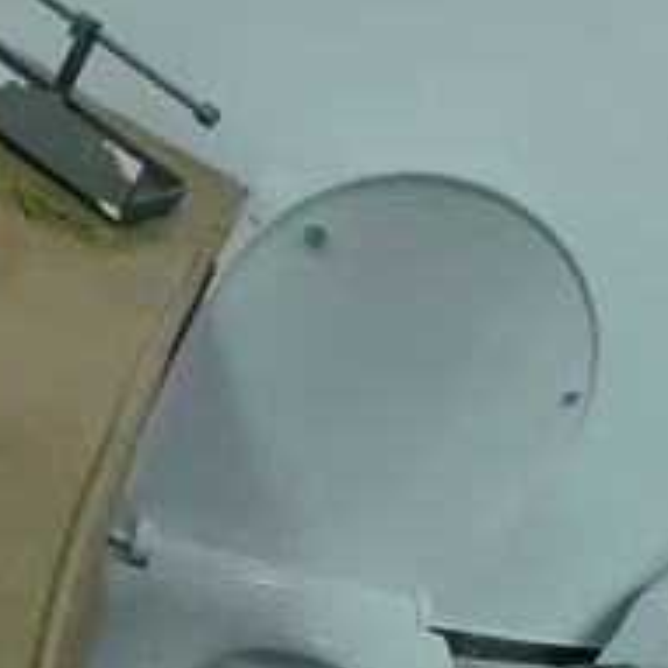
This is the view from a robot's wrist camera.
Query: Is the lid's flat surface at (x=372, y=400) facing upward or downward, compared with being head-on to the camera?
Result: down
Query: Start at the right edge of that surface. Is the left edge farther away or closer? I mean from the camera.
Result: closer
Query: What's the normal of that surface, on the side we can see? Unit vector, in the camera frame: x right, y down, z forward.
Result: [0.08, 0.36, -0.93]
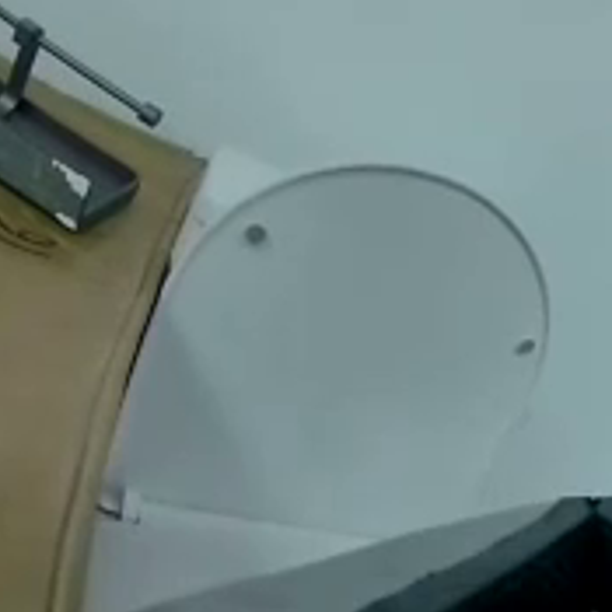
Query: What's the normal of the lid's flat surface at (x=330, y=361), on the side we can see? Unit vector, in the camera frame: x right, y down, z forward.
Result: [0.07, 0.48, -0.88]
